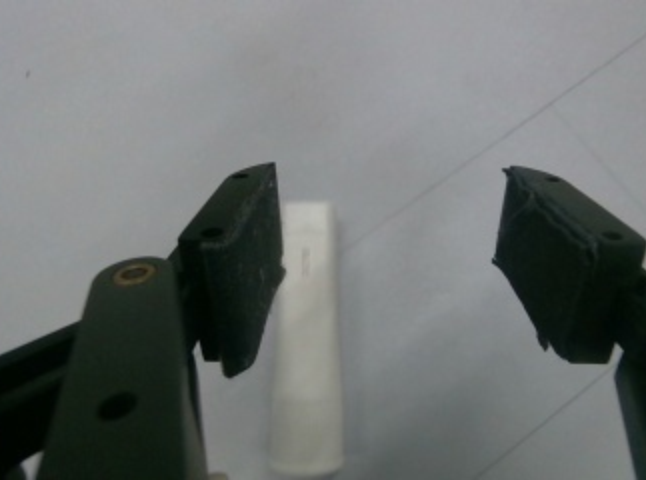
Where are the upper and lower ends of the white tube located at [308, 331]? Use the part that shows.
[310, 202] and [307, 475]

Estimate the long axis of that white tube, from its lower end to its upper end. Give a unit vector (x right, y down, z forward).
[0.01, -0.99, 0.11]

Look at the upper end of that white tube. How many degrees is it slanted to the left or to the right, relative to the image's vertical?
1 degree to the right

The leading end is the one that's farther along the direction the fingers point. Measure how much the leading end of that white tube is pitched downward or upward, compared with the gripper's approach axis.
66 degrees upward

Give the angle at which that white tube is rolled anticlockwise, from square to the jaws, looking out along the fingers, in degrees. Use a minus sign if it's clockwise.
0

